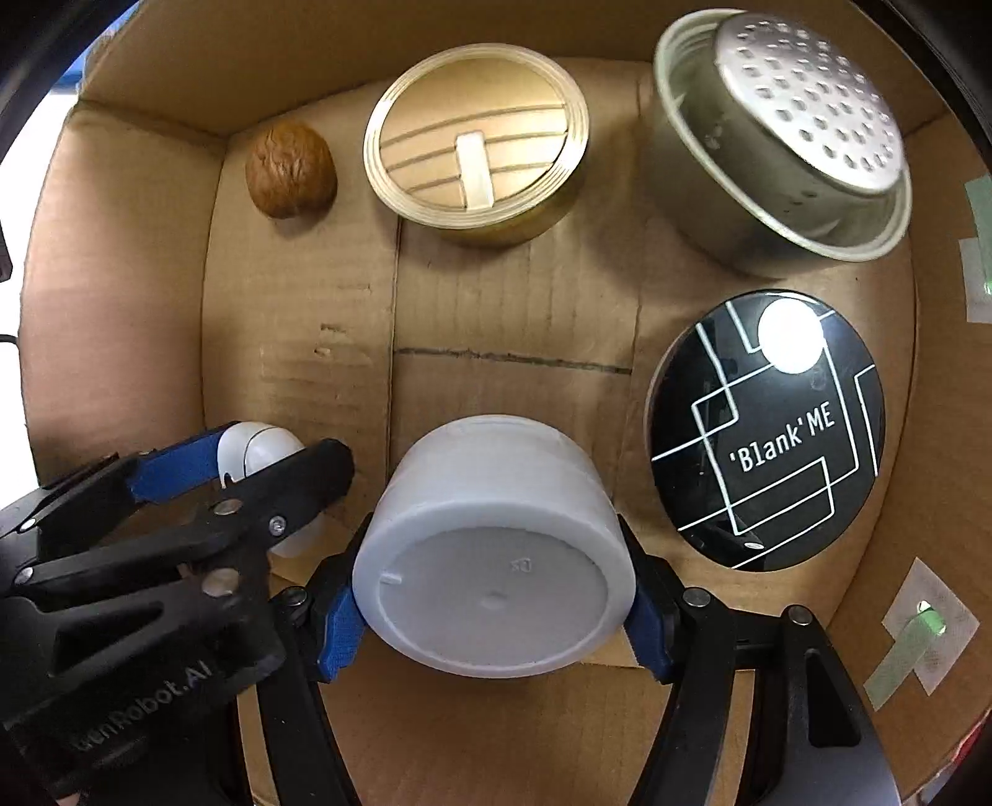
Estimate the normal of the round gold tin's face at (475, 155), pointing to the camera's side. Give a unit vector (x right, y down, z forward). x=-0.23, y=0.22, z=-0.95
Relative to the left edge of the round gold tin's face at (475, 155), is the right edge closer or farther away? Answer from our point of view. Closer.
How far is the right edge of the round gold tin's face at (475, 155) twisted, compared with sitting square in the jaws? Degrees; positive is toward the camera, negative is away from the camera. 14
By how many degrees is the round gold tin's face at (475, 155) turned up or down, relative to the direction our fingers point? 1 degree down.
